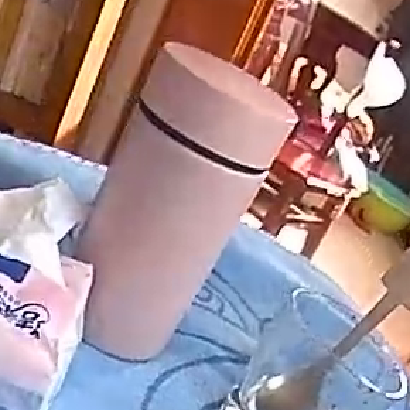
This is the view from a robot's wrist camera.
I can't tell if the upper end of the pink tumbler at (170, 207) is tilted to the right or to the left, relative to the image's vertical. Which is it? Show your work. Ends: upper (225, 60); lower (110, 355)
Result: To the right
